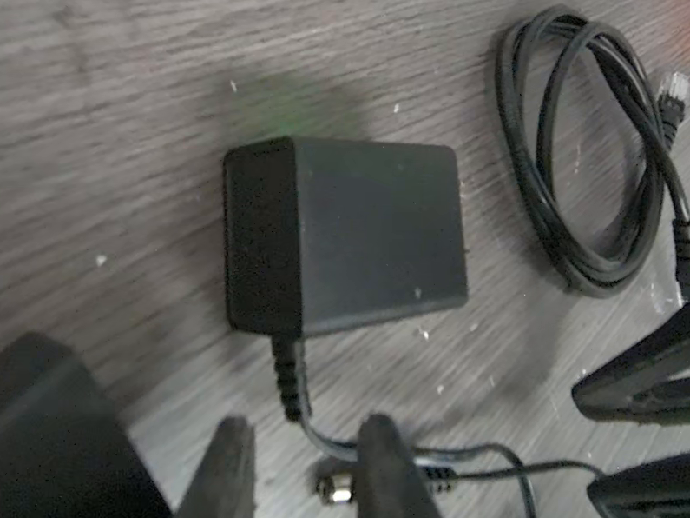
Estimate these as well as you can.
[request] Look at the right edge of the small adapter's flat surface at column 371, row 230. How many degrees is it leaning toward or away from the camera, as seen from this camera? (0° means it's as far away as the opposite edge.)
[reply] 44° away
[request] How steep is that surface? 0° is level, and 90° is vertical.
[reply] 1°
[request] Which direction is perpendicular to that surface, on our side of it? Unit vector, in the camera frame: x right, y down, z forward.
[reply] (0.67, 0.00, -0.75)
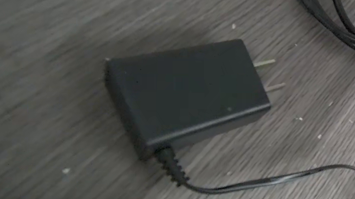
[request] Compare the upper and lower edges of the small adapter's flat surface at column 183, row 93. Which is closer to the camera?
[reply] Lower
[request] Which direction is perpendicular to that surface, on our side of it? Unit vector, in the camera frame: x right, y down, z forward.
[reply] (0.13, -0.32, -0.94)
